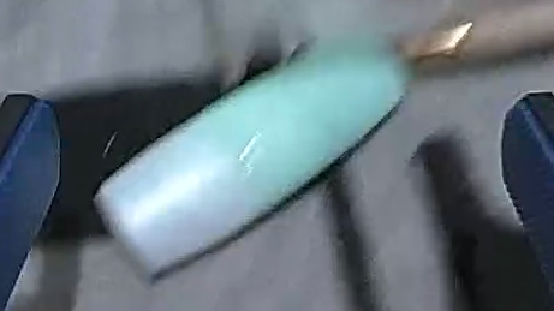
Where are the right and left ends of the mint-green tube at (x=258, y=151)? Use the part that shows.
(x=394, y=51) and (x=118, y=246)
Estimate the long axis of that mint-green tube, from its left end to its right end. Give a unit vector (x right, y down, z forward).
x=0.76, y=-0.56, z=0.32
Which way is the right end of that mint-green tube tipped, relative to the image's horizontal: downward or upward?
up
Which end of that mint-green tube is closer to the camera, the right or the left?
left
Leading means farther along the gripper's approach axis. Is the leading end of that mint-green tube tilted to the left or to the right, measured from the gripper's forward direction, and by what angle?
right by 53 deg
